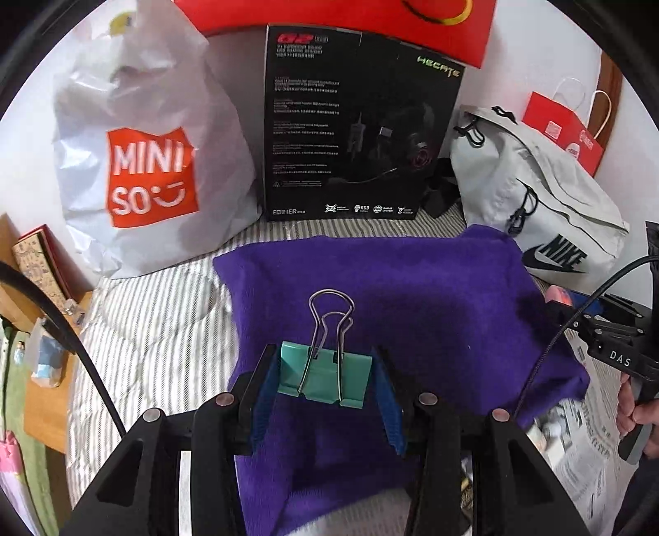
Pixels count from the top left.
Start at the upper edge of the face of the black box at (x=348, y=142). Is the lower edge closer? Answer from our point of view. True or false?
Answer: False
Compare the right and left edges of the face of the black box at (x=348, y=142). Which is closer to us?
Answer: Left
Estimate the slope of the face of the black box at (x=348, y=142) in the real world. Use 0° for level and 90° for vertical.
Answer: 89°
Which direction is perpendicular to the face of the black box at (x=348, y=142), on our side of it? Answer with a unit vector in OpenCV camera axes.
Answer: (0.19, 0.74, -0.64)
